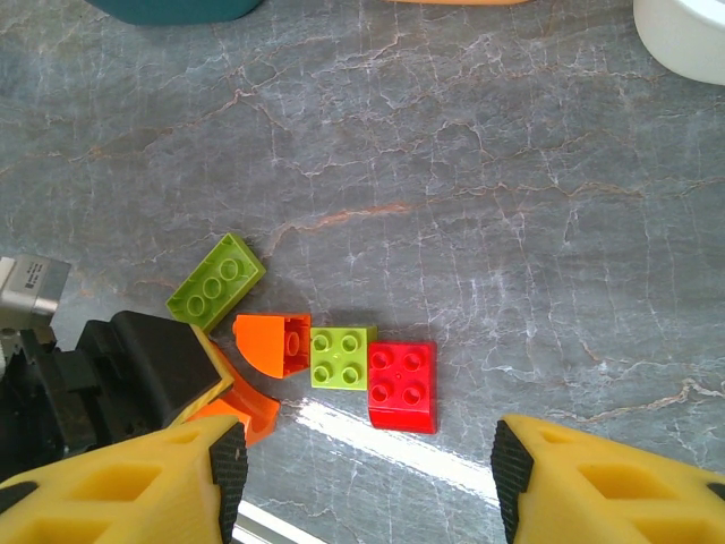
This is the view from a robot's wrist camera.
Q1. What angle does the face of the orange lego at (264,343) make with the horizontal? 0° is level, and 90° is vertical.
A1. 1°

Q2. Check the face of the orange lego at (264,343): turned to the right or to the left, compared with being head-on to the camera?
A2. left

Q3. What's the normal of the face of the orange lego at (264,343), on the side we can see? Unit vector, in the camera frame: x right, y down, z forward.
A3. x=-0.32, y=-0.03, z=-0.95

